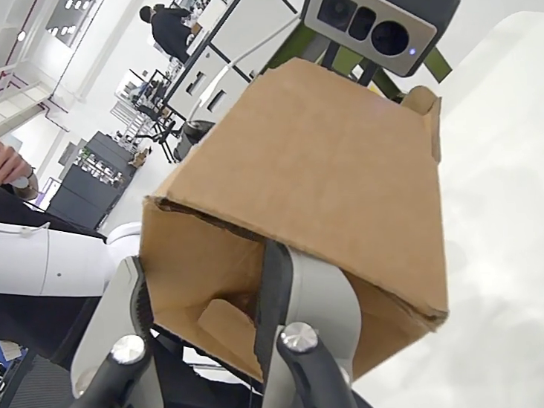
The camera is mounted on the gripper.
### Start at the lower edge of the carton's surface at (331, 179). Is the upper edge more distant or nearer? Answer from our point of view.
more distant

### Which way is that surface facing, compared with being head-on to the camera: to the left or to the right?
to the right

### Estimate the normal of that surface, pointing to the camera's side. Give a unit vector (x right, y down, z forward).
[0.30, -0.67, -0.68]

